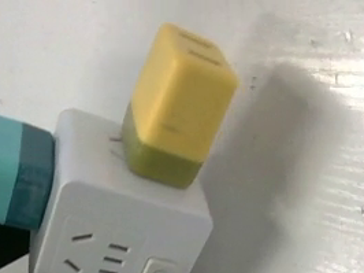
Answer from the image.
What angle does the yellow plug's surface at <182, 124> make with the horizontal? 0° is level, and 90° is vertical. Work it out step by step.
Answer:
Normal (right, down, forward): (0.15, 0.41, -0.90)
Up: (-0.71, -0.09, -0.69)
Result: 61 deg.
